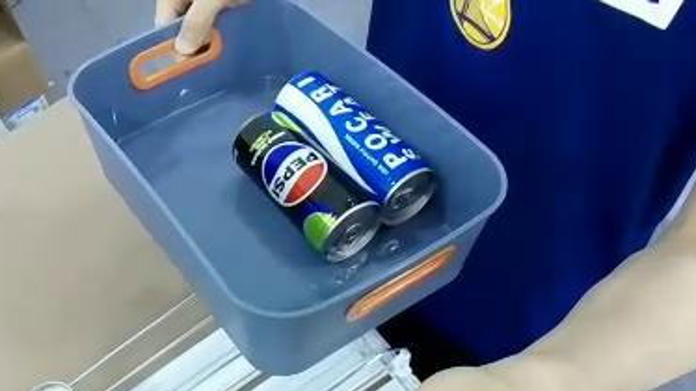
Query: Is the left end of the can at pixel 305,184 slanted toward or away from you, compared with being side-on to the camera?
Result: away from me
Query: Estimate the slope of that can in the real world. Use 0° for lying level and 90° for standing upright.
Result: 4°
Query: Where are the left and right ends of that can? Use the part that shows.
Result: 242,128 and 367,243
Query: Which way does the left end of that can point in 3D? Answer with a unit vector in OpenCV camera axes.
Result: x=-0.67, y=-0.63, z=0.39
